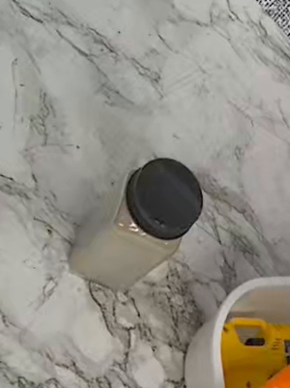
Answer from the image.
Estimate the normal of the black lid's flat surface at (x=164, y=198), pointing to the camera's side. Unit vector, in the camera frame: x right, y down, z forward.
(0.39, -0.30, -0.87)

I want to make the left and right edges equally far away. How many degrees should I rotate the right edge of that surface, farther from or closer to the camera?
Turn it 26 degrees closer to the camera.

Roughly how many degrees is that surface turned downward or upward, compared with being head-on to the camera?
19 degrees upward.

